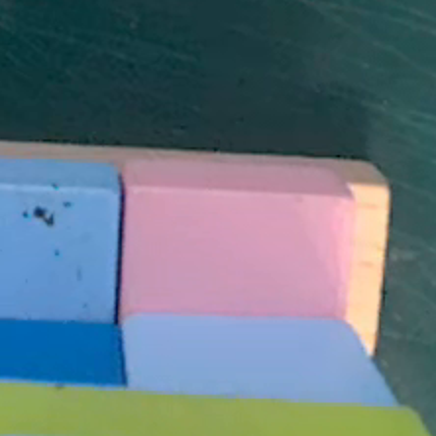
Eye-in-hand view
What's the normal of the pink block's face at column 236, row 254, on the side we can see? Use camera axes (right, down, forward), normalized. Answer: x=0.08, y=0.19, z=-0.98
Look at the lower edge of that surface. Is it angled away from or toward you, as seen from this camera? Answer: away
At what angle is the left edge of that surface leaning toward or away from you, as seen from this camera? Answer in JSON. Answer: {"direction": "toward", "degrees": 5}
